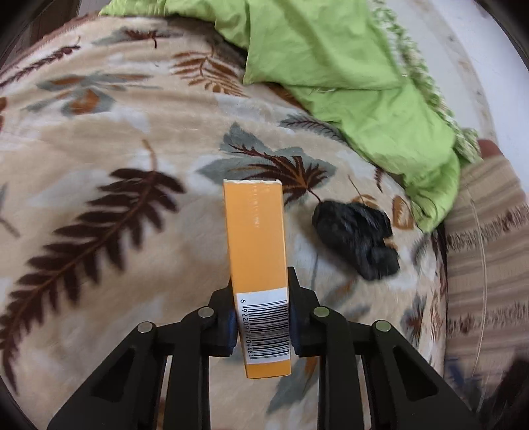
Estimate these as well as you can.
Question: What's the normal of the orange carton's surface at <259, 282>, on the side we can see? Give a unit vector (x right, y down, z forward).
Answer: (0.17, -0.02, -0.99)

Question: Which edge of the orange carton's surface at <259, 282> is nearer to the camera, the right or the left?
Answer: left

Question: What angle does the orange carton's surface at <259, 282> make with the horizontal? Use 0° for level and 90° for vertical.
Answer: 32 degrees

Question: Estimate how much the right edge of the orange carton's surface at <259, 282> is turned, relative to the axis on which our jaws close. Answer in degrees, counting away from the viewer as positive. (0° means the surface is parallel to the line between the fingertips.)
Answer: 9

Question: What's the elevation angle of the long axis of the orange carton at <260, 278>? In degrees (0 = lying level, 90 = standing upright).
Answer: 20 degrees

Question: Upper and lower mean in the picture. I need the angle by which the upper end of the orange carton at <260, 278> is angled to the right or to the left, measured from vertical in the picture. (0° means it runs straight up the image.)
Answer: left by 5 degrees

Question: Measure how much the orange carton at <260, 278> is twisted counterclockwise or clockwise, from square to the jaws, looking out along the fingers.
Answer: CCW by 5 degrees

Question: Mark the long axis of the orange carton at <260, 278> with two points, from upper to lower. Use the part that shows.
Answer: <253, 177> and <269, 378>

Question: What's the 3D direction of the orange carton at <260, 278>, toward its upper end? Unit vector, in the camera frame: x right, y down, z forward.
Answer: (-0.07, -1.00, 0.01)

